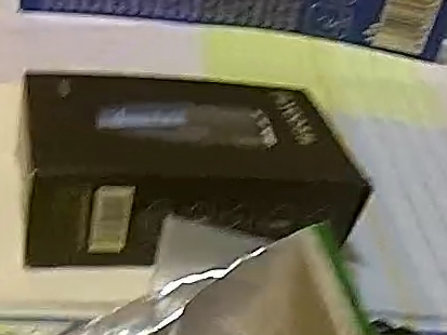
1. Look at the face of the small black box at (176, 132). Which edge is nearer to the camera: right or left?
left
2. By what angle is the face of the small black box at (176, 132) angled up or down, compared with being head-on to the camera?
58° up
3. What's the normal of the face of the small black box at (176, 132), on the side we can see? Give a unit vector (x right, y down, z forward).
(0.21, -0.81, -0.55)
